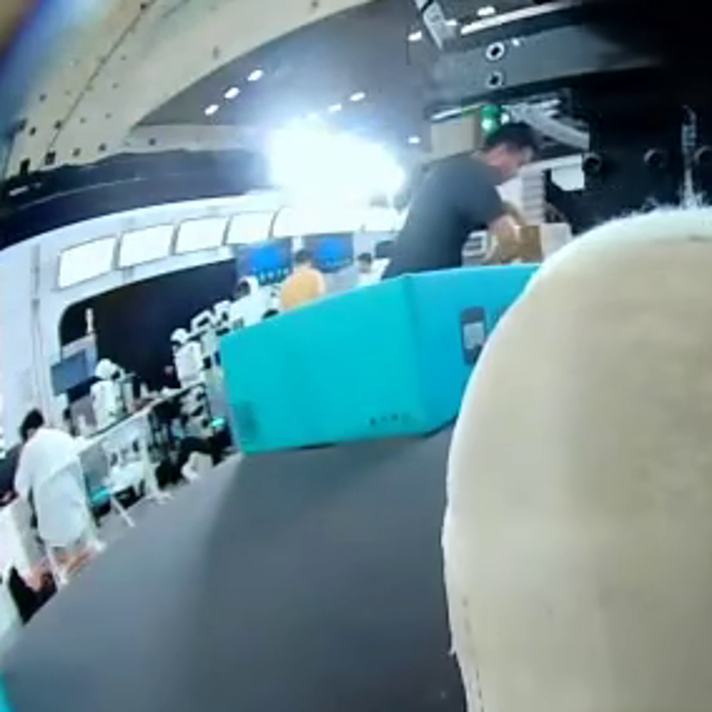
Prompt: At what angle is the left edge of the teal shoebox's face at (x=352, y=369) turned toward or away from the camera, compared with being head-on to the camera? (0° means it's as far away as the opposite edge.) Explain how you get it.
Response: Normal (right, down, forward): (-0.62, 0.22, -0.75)
Result: away by 40°

